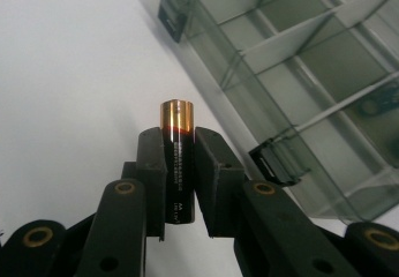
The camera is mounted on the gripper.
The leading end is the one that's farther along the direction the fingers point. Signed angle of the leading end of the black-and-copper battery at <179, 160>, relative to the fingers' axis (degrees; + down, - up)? -62
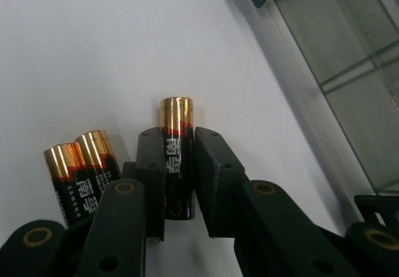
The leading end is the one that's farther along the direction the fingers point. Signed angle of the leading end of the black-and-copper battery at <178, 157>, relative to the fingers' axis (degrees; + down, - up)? -68
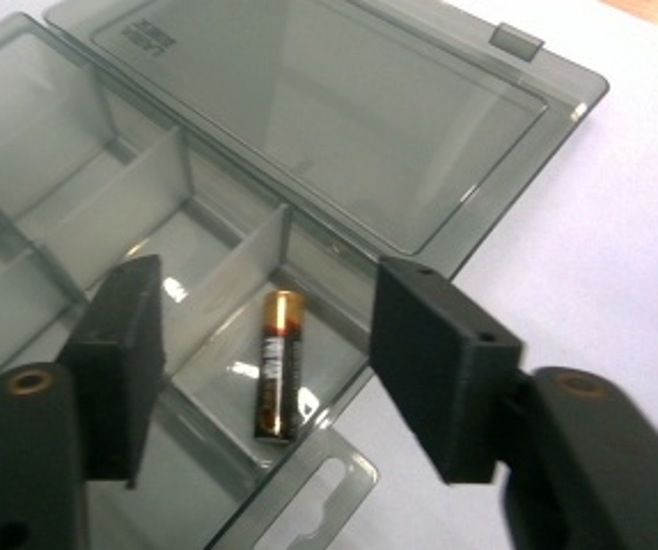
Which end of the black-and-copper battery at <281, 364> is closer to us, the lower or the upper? the lower end
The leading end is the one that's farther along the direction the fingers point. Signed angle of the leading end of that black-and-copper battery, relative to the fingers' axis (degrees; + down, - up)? -46
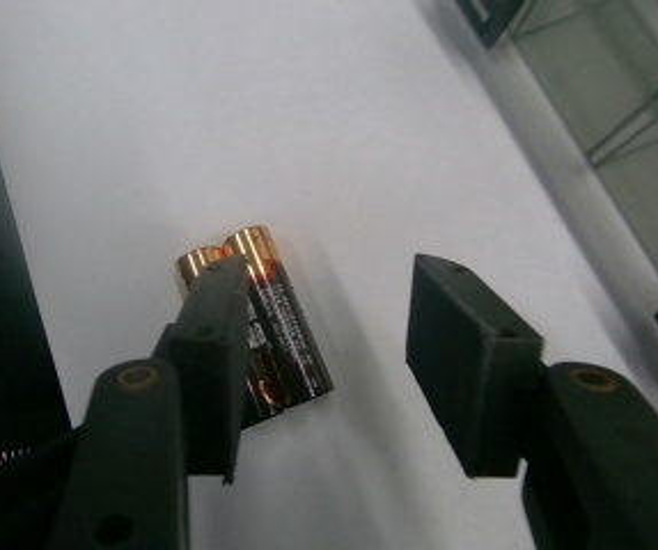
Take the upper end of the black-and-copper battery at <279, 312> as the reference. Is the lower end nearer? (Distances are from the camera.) yep
